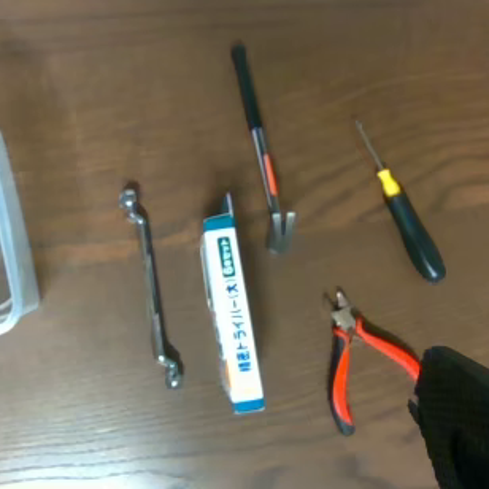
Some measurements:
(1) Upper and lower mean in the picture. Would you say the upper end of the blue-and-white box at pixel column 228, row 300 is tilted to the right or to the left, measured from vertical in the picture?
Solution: left
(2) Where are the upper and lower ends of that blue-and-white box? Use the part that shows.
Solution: column 212, row 196 and column 245, row 412
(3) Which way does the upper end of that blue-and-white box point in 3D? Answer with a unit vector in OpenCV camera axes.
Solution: [-0.15, -0.99, 0.05]
